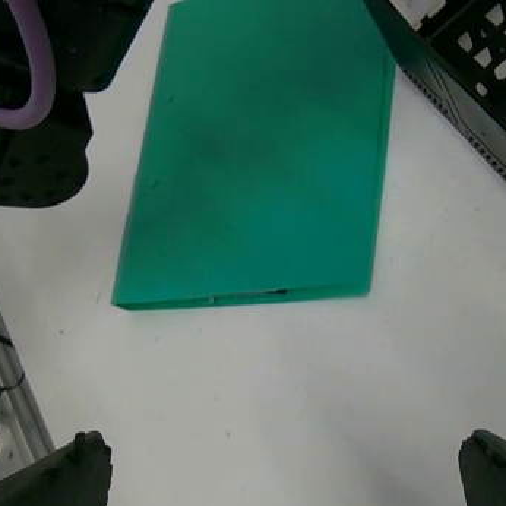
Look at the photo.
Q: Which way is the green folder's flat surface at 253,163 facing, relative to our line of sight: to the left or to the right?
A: Left.
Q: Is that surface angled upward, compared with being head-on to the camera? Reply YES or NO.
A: YES
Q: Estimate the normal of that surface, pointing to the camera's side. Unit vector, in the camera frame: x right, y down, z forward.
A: [-0.53, -0.38, -0.76]
